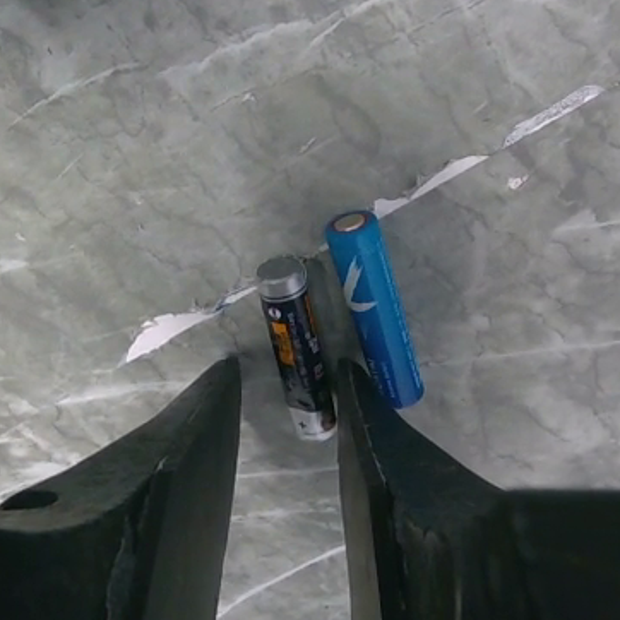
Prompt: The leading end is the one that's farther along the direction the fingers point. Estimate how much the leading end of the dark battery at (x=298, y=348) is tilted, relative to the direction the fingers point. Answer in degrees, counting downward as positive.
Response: -71

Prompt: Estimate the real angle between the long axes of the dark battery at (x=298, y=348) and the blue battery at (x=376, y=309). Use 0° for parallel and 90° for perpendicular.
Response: 7 deg

